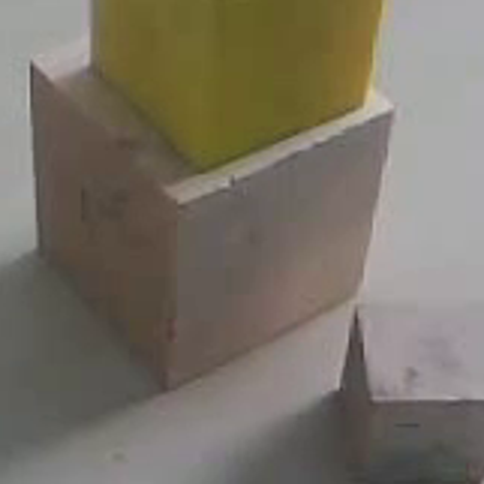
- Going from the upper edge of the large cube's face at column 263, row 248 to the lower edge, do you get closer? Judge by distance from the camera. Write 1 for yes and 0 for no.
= 0
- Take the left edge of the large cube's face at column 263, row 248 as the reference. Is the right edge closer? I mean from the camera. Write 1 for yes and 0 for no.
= 0
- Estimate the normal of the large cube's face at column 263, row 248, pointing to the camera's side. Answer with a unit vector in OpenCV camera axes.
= x=0.61, y=0.57, z=-0.55
